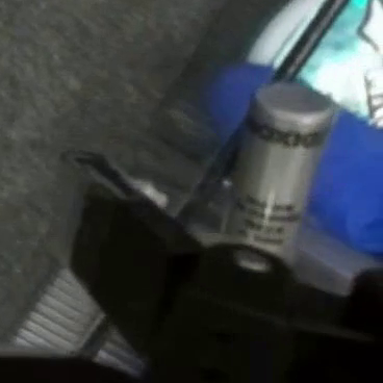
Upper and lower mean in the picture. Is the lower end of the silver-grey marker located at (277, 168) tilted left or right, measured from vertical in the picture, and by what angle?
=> left by 14 deg
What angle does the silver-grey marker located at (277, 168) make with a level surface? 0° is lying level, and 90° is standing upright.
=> 16 deg
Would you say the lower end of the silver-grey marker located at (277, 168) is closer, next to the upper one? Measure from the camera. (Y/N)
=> N
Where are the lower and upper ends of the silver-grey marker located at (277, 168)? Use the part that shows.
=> (256, 251) and (298, 83)
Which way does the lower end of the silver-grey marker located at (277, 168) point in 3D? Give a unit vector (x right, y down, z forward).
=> [-0.17, 0.85, 0.50]
